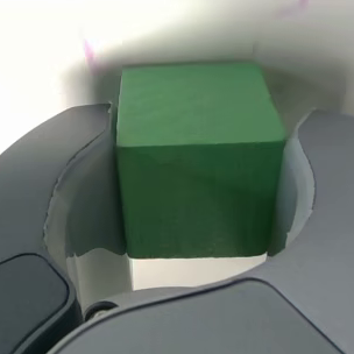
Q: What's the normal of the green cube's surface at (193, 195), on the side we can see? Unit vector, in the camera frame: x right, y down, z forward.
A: (0.03, 0.59, -0.80)
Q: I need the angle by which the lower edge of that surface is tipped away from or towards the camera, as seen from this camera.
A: 39 degrees away
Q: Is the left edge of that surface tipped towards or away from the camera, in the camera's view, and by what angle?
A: 4 degrees towards
